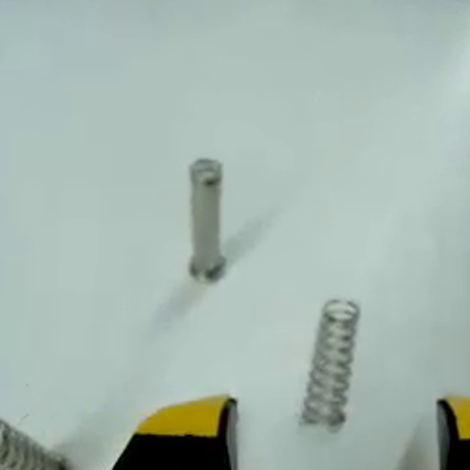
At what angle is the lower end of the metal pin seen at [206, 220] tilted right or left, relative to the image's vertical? Right by 1°.
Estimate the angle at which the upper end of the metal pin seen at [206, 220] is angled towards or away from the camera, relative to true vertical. 0°.
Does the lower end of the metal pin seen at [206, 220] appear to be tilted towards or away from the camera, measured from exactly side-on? Away.
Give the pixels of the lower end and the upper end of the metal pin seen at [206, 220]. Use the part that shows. [208, 280] and [206, 159]
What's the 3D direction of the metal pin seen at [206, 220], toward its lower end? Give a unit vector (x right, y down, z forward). [-0.04, 0.67, 0.74]
